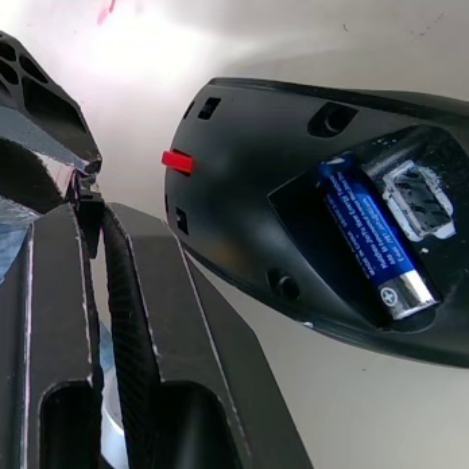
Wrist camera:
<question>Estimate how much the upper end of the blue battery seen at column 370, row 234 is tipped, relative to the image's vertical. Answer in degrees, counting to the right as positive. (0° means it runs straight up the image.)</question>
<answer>-30</answer>
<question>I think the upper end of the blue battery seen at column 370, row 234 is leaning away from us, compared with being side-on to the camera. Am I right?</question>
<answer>Yes.</answer>
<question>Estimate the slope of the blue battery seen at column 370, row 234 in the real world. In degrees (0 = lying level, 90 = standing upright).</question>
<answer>5 deg.</answer>
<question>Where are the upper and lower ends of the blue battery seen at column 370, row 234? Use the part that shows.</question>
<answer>column 329, row 160 and column 416, row 314</answer>
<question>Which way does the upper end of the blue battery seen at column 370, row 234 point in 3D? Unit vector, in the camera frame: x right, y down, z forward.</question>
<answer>[-0.37, -0.90, 0.25]</answer>
